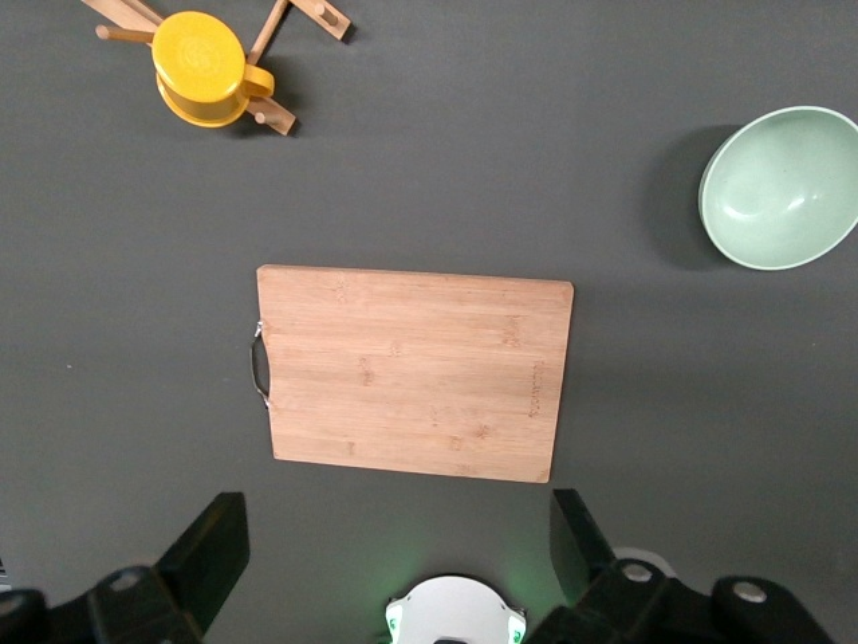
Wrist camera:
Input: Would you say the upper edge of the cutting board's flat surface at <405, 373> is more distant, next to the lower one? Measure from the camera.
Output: No
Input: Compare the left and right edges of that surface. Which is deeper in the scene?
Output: Left
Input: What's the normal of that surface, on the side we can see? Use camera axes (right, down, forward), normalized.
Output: (-0.11, 0.33, -0.94)
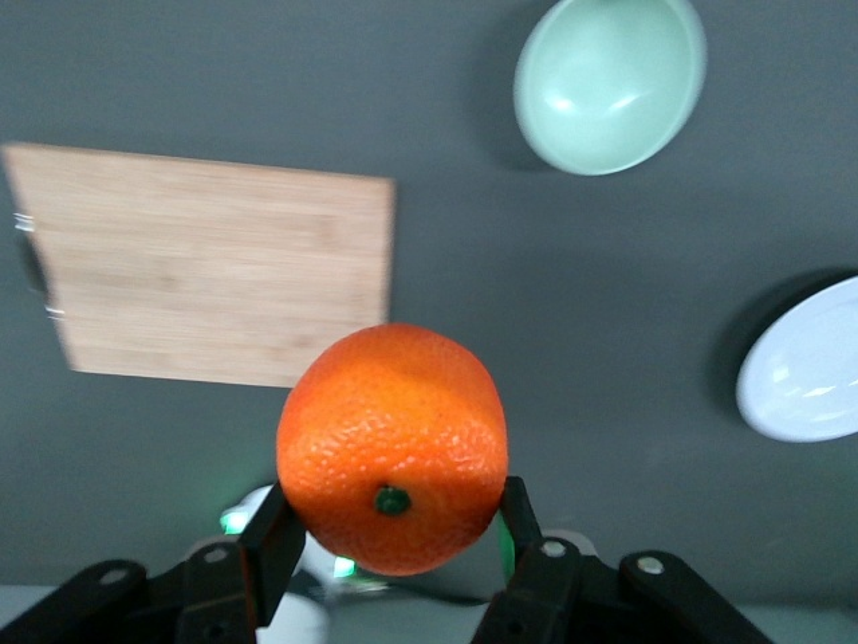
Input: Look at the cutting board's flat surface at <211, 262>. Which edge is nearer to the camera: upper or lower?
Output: Upper
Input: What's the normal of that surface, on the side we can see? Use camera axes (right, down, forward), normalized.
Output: (0.01, 0.51, -0.86)
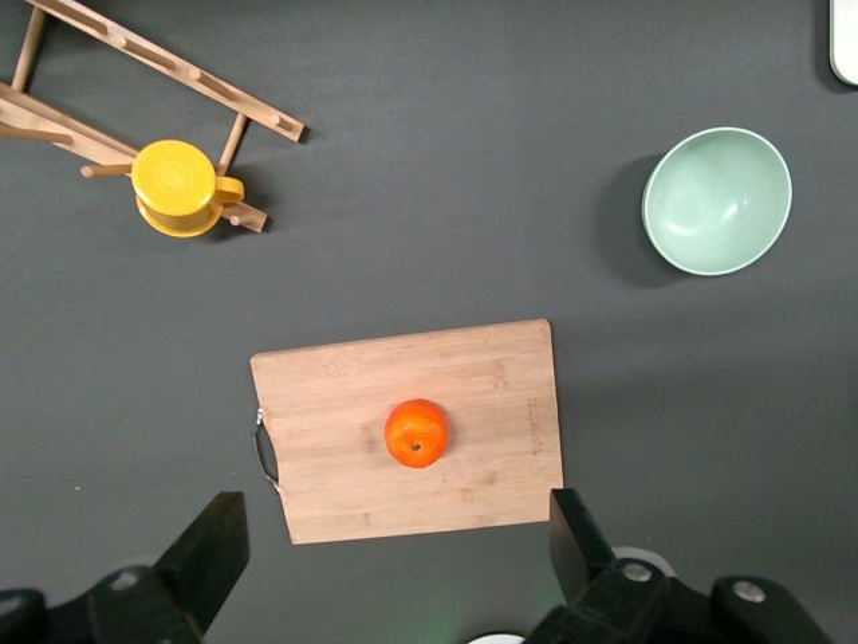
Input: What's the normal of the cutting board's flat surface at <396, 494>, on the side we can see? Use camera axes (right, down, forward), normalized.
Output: (-0.05, 0.22, -0.98)
